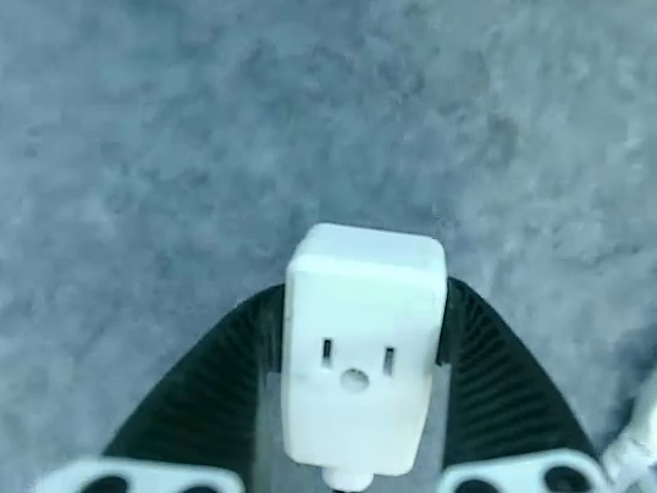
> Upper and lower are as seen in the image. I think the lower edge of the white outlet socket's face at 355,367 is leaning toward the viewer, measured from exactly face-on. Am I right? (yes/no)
no
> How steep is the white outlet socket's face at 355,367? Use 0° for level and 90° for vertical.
7 deg
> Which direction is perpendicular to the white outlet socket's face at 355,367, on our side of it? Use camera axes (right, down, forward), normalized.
(-0.16, 0.41, -0.90)
